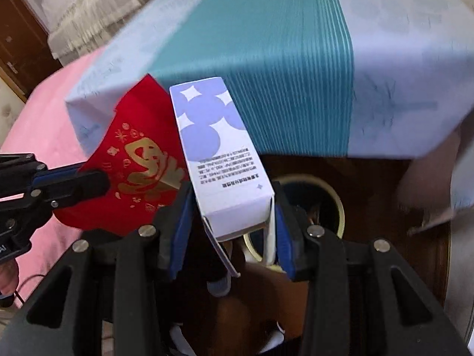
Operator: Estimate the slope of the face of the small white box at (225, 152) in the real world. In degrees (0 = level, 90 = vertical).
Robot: 25 deg.
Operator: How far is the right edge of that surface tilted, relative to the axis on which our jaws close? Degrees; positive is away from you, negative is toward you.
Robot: 3
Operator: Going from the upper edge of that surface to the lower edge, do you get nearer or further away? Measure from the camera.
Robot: Nearer.
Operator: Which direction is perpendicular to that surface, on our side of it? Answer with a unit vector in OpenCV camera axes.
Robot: (0.08, -0.46, -0.89)
